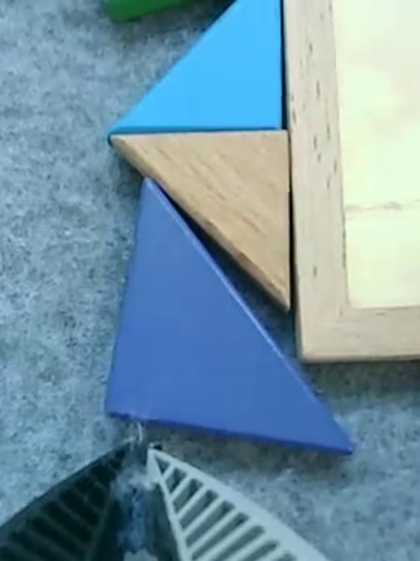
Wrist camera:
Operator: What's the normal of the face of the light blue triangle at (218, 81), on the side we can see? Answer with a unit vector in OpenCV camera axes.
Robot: [-0.05, -0.21, -0.98]
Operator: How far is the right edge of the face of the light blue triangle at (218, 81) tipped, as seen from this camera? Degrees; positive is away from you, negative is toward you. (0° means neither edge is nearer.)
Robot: -2
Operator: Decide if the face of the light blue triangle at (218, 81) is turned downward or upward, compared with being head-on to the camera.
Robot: upward
